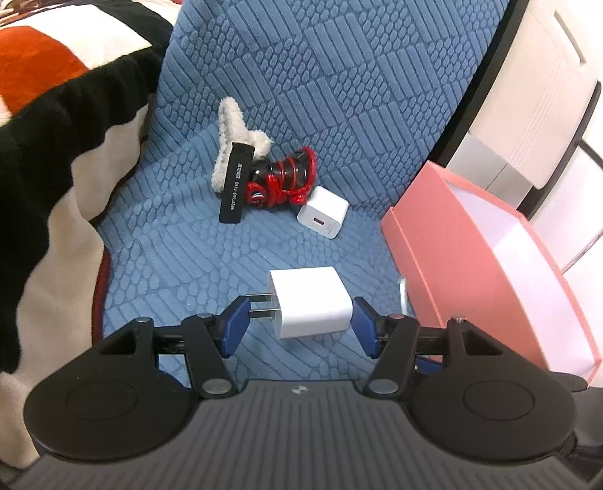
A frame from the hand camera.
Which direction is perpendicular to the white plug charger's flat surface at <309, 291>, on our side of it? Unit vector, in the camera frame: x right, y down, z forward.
x=0.13, y=-0.75, z=-0.65

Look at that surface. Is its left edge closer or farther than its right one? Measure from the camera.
Closer.

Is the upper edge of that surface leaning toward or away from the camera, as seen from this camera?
Away.

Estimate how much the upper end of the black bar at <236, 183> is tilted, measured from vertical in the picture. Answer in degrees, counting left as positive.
-11

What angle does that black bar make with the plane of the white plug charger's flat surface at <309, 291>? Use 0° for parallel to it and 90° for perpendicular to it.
69°.

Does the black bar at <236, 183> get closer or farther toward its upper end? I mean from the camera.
Closer.

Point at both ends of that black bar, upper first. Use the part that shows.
<244, 143> and <228, 224>

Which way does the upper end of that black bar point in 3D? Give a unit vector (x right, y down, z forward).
x=0.24, y=-0.91, z=-0.35

